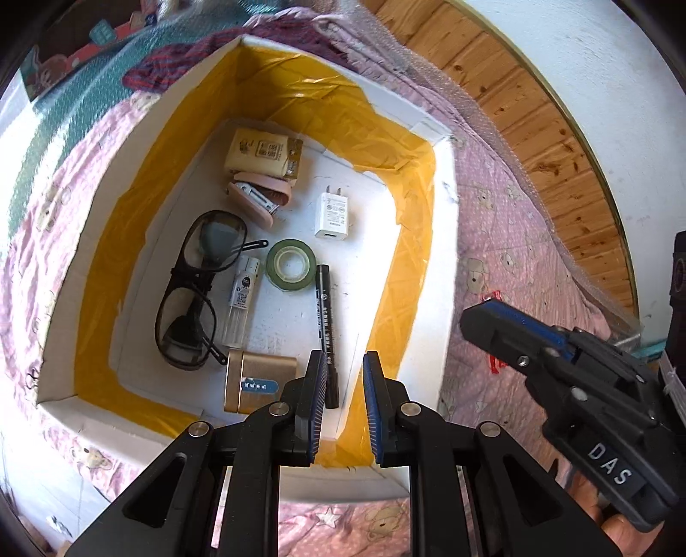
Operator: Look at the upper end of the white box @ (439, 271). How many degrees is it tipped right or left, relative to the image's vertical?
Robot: Right by 7°
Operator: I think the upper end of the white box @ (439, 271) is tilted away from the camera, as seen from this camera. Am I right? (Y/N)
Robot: Y
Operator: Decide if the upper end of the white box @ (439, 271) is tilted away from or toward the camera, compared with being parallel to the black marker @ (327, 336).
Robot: Away
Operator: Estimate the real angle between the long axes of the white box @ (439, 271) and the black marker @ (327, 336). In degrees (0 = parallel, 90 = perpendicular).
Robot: 22°
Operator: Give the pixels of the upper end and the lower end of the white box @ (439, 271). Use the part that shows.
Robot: (446, 136) and (414, 405)
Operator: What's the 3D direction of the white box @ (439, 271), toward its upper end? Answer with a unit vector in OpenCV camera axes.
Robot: x=0.23, y=-0.92, z=0.30
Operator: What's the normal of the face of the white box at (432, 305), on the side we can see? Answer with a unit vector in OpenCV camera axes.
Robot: x=-0.91, y=-0.32, z=-0.26
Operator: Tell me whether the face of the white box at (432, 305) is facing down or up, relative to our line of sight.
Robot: Up
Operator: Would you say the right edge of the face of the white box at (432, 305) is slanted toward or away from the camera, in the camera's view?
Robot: Toward
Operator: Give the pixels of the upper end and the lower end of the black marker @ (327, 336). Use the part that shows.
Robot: (319, 264) and (335, 408)
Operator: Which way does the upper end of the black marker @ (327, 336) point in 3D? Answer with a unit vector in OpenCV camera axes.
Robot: x=-0.11, y=-0.98, z=0.16
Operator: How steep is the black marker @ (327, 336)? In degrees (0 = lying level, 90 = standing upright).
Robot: 1°
